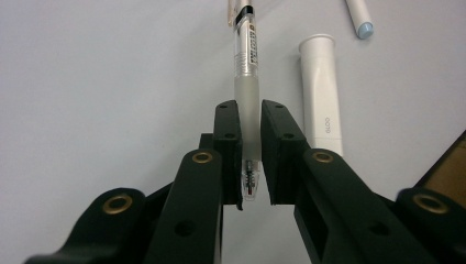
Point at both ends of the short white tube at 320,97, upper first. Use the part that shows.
315,35 and 325,156

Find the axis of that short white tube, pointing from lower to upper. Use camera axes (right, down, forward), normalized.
x=0.03, y=-0.96, z=0.26

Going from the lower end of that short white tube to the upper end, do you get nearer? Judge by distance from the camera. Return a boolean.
False

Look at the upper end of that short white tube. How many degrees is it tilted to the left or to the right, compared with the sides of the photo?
Left by 4°.

